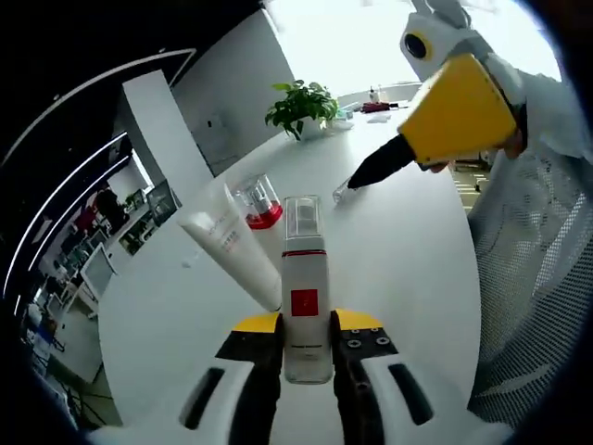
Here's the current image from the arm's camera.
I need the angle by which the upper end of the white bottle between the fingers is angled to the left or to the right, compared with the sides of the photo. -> 1 degree to the left
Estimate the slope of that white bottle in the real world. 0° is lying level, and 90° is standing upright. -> 30 degrees
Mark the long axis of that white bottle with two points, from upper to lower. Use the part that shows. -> (x=303, y=196) and (x=308, y=384)
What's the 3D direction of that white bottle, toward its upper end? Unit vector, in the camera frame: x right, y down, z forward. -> [-0.01, -0.92, 0.38]
